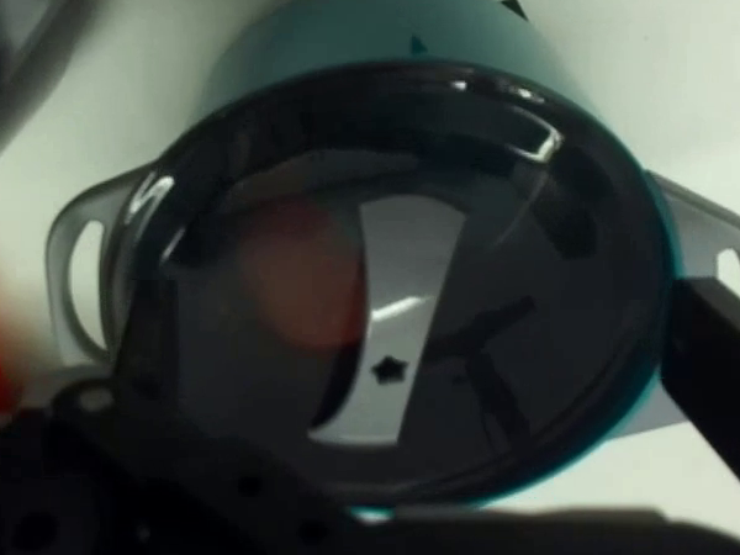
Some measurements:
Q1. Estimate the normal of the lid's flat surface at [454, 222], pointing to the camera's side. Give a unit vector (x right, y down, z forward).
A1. (0.06, 0.61, -0.79)

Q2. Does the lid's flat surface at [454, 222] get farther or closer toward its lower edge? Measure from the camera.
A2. Farther

